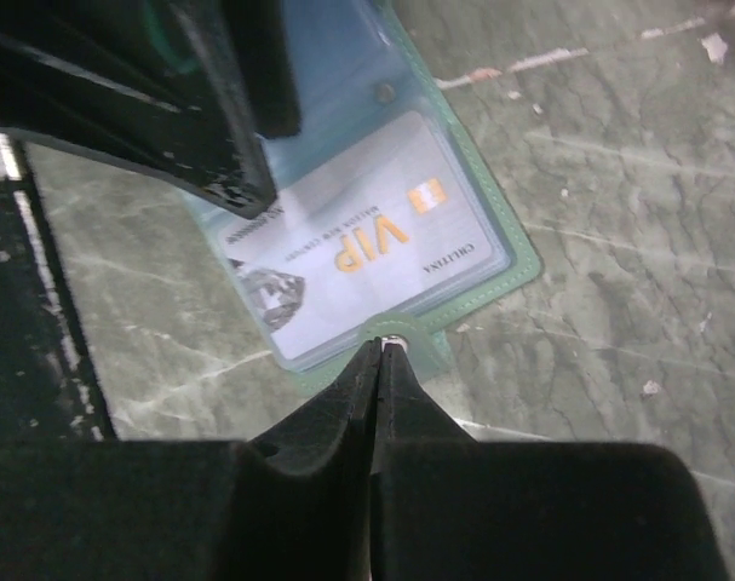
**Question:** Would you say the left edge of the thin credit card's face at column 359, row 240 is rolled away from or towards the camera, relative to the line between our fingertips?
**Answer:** Away

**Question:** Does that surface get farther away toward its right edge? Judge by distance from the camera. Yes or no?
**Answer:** No

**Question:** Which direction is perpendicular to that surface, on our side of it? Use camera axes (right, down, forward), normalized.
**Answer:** [-0.27, 0.18, -0.95]

